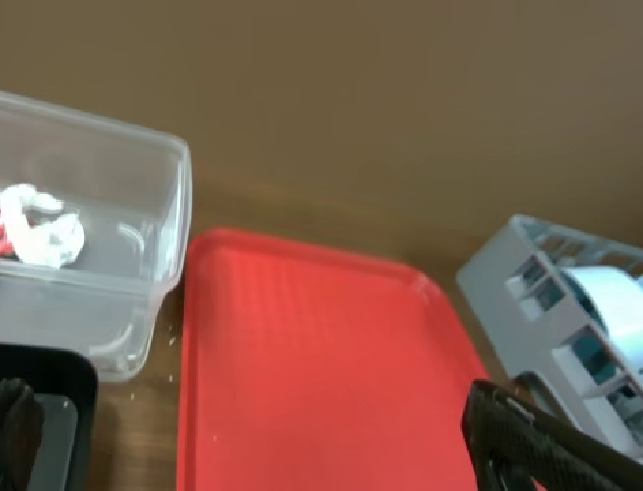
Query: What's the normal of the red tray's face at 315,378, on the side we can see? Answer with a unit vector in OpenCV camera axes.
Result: x=0.41, y=-0.72, z=-0.56
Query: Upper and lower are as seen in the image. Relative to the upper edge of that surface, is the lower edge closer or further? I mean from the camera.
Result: closer
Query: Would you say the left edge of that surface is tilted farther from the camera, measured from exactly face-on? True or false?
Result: false
